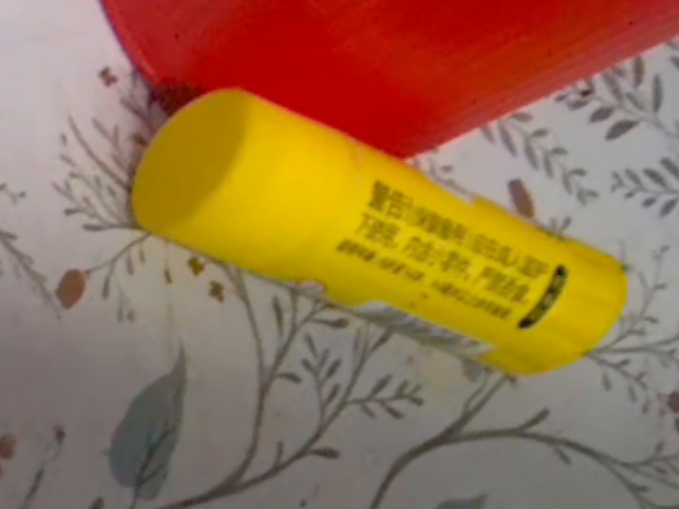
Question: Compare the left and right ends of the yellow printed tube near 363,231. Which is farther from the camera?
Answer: Right.

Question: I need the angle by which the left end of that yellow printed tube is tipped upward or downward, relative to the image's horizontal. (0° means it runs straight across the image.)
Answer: Up by 24°.

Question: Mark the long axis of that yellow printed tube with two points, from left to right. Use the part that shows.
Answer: 154,137 and 603,340

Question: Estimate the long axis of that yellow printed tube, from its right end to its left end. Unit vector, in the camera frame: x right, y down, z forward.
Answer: x=-0.62, y=-0.38, z=-0.68

